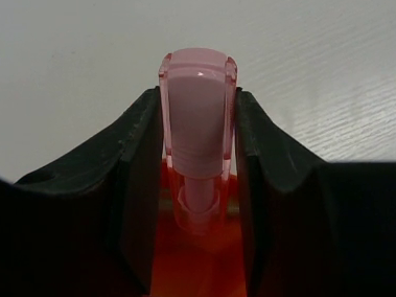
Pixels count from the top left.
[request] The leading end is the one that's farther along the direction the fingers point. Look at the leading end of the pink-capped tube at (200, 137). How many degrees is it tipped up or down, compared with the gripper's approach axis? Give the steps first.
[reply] Ends: upper (196, 48); lower (204, 234)
Axis, lower to upper (right, down, forward): x=-0.04, y=-0.67, z=-0.75
Fingers: x=0.02, y=-0.89, z=0.45
Result: 75 deg up.
